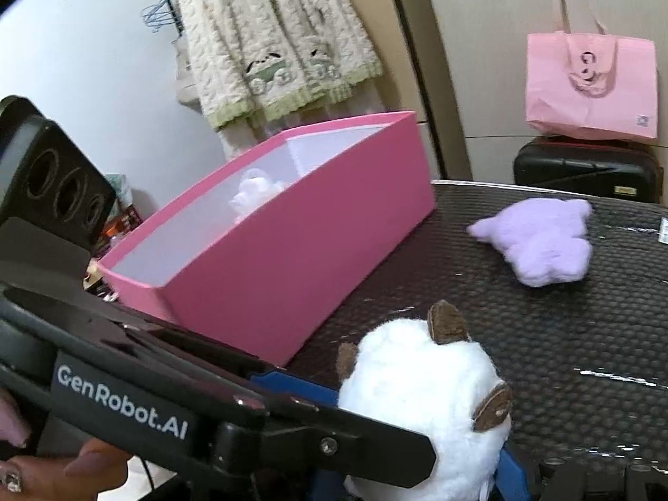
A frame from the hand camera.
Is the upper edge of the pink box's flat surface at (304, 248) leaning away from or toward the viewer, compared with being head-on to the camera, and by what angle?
7° toward the viewer.
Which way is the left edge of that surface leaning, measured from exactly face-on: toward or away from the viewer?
Toward the viewer.
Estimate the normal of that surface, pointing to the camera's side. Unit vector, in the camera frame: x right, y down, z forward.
(0.71, 0.10, -0.70)
